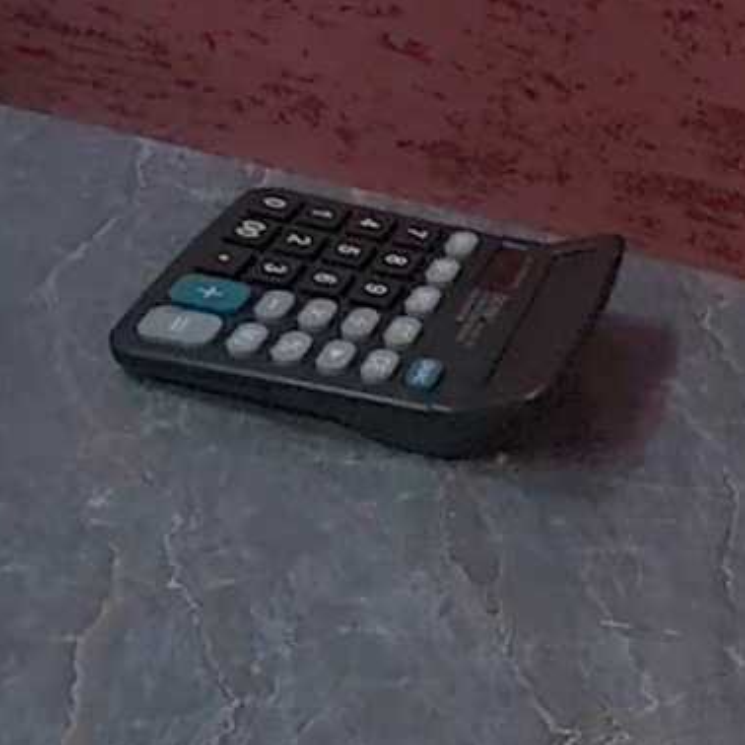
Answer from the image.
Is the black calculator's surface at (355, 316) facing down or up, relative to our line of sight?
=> Up
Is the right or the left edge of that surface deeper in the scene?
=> Left
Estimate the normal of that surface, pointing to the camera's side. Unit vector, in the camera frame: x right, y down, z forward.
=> (-0.09, -0.82, -0.56)
